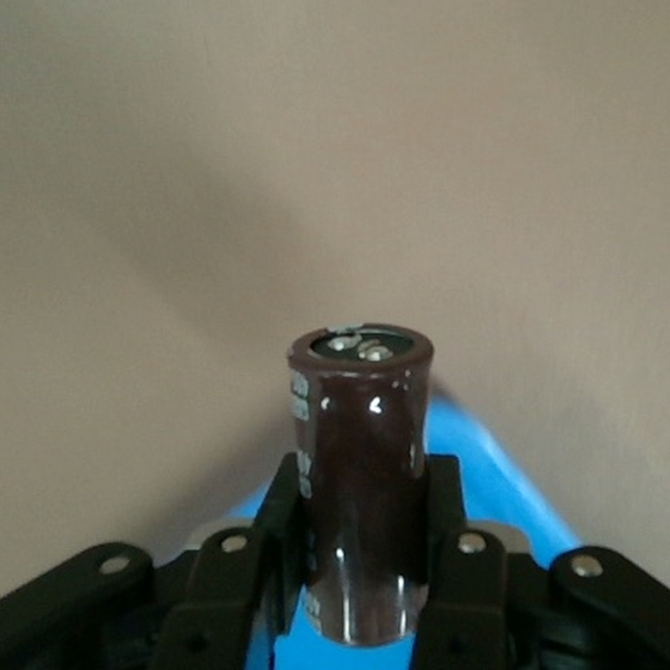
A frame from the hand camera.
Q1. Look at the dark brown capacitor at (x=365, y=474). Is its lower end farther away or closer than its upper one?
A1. Farther away.

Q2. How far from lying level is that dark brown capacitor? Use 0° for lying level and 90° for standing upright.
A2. 2°.

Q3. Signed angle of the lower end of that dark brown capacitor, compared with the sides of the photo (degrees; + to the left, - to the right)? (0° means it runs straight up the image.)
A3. -1

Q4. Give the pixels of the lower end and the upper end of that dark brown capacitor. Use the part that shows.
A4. (x=367, y=645) and (x=363, y=324)

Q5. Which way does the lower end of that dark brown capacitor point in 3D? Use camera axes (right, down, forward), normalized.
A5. [0.02, 0.97, 0.26]

